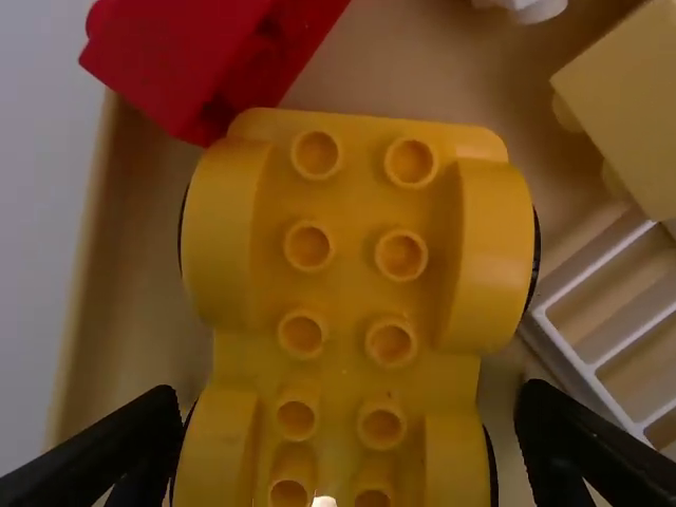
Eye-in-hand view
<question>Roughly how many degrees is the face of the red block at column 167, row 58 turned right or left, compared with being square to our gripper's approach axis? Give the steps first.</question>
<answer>Normal (right, down, forward): x=-0.10, y=0.15, z=-0.98
Fingers: x=0.02, y=-0.43, z=0.90
Result: 5 deg left</answer>
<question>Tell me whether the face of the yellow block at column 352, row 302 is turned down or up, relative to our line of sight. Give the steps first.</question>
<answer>Normal (right, down, forward): x=-0.11, y=0.11, z=-0.99
Result: down</answer>
